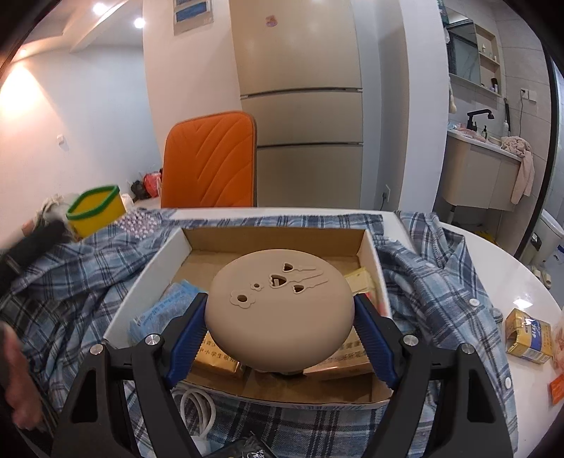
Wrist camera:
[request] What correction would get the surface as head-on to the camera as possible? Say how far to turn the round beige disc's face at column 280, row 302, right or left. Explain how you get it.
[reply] Normal (right, down, forward): x=-0.01, y=-0.82, z=-0.57
Result: turn it 1 degree right
